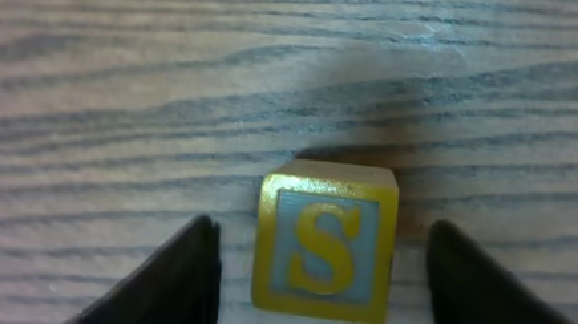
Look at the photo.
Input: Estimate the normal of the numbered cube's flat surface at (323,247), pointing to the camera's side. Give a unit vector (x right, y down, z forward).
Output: x=-0.21, y=0.19, z=-0.96
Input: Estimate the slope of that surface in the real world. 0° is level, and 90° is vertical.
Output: 5 deg
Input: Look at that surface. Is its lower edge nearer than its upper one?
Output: no
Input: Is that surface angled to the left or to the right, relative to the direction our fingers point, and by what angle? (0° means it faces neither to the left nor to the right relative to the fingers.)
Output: 6 deg left
